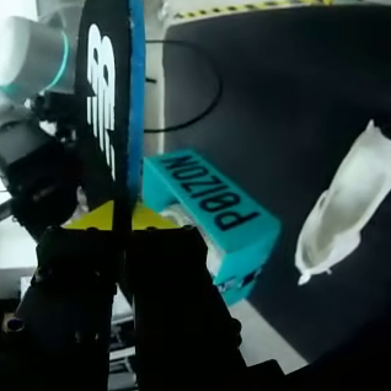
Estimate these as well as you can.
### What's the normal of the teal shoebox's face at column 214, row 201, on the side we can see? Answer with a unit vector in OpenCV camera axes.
[0.11, -0.79, -0.60]

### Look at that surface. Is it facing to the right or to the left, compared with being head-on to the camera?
right

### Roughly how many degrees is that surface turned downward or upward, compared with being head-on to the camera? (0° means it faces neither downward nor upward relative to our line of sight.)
up by 52 degrees

